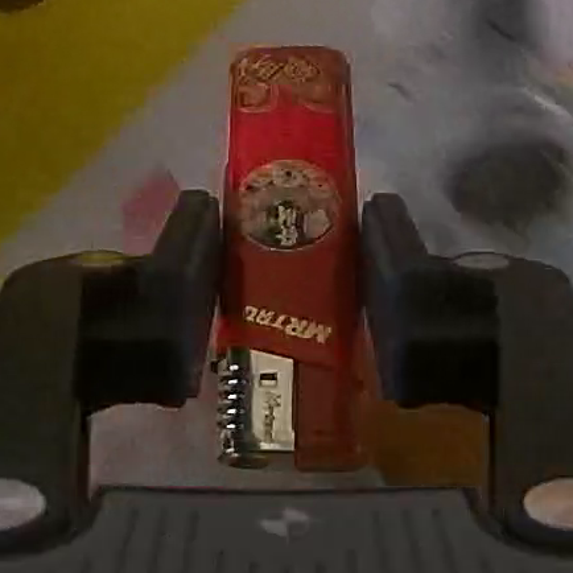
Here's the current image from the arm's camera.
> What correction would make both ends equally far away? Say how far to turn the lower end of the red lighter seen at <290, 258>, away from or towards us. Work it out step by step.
Ends: lower <280, 470>; upper <299, 45>
Axis, upper to lower (right, down, forward): [-0.04, 0.97, -0.23]
Result: turn it away from us by 16°
